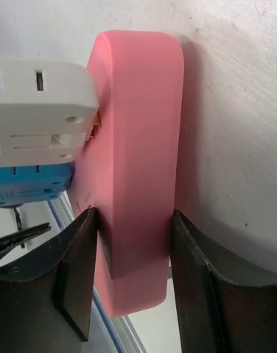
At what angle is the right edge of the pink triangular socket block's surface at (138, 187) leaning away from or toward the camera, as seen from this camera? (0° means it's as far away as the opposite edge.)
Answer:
21° away from the camera
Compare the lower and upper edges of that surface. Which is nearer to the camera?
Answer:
the upper edge
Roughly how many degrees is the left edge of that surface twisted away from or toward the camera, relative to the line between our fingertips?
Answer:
19° toward the camera
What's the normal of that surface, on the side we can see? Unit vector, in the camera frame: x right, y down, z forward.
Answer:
[0.33, 0.34, -0.88]
